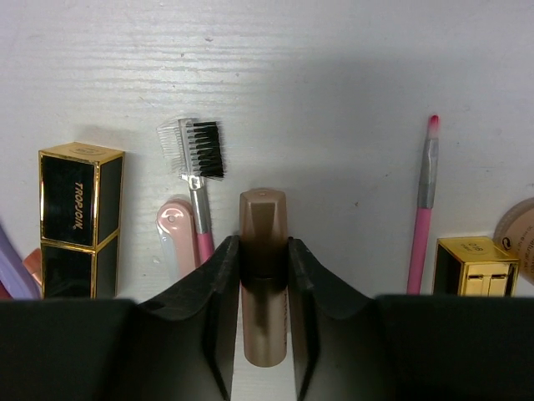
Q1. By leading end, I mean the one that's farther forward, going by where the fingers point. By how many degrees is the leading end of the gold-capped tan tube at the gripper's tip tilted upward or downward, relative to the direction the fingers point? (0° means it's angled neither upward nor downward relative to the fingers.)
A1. Upward by 55 deg

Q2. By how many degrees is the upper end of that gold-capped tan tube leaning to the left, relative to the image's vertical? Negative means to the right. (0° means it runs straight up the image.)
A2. 1

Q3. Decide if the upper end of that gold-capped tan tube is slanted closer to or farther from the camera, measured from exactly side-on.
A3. Closer to the camera

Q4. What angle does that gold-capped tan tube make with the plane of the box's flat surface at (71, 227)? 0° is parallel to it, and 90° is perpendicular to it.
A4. 3 deg

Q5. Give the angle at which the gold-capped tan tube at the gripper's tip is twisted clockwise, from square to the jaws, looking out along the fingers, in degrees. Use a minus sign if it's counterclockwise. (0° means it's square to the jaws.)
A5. -1

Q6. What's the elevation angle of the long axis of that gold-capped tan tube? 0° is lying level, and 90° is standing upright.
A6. 3 deg

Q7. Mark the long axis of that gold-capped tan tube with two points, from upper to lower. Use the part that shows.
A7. (261, 189) and (265, 367)

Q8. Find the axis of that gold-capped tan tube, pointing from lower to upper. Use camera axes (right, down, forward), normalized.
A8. x=-0.02, y=-0.97, z=-0.24

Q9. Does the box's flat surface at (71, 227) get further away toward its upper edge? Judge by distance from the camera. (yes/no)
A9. No

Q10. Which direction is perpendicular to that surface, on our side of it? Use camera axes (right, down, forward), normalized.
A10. x=0.00, y=0.30, z=-0.95

